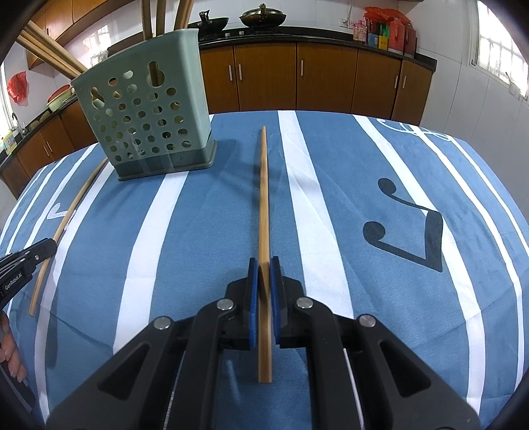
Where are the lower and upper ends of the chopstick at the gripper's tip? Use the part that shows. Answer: (265, 382) and (263, 126)
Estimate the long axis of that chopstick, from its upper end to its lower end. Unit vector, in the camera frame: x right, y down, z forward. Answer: [0.01, 0.77, -0.64]
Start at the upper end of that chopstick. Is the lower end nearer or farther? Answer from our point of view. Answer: nearer
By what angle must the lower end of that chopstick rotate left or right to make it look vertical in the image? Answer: 0 deg
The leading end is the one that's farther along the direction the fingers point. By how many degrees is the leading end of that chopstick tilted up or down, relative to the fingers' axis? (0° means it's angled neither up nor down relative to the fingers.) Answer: 36 deg up
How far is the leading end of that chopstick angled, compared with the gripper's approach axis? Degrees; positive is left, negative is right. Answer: 0
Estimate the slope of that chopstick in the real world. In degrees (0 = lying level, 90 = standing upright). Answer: 0 deg
